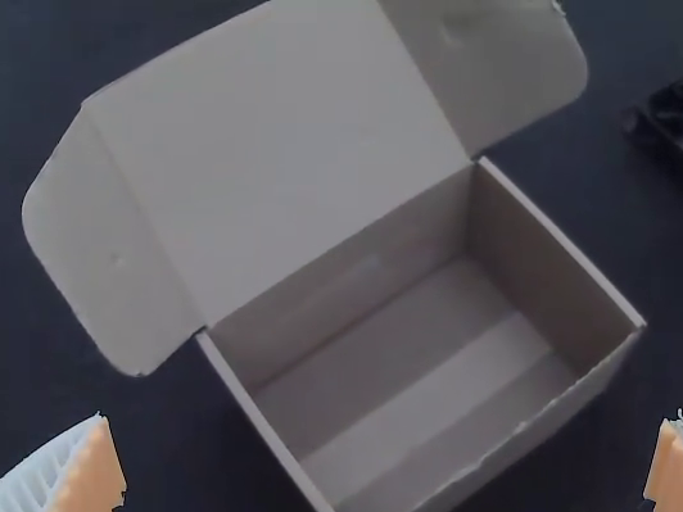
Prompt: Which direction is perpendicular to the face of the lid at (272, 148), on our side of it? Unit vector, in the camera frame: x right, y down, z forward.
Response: x=0.31, y=-0.07, z=-0.95

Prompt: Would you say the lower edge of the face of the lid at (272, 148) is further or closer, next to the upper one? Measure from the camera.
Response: Closer.

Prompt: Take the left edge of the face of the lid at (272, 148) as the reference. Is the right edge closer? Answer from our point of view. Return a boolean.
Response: False

